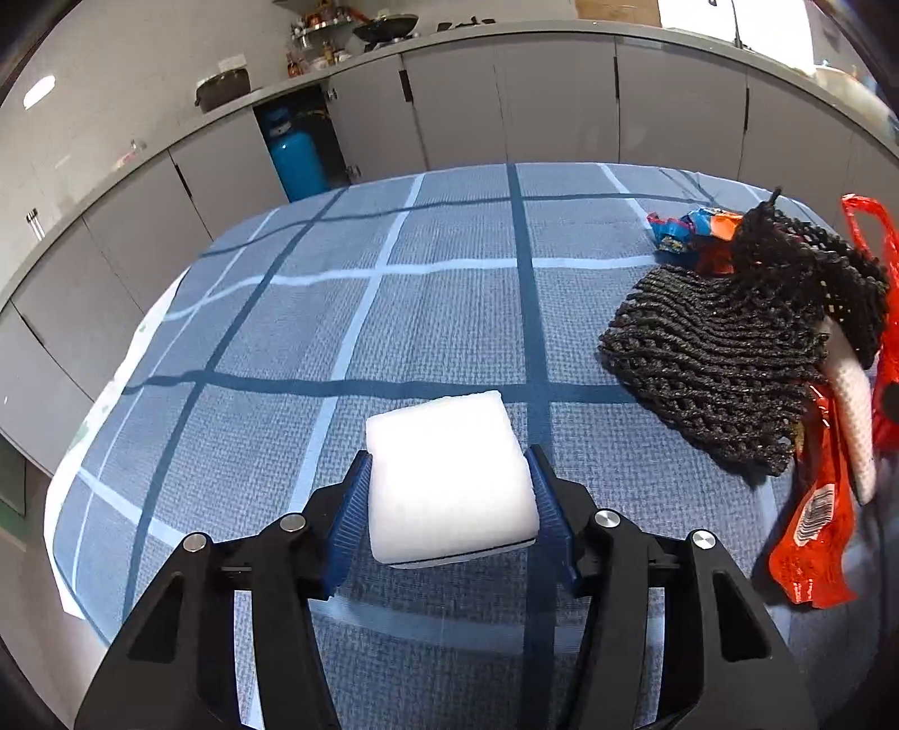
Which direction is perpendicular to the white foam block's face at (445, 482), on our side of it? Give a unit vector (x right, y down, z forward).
x=-0.13, y=-0.66, z=-0.74
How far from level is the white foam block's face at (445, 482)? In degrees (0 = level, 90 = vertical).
2 degrees
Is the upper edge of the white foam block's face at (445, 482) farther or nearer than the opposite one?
farther
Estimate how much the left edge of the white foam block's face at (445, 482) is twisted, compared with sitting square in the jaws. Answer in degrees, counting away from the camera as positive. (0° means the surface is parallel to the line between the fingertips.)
9
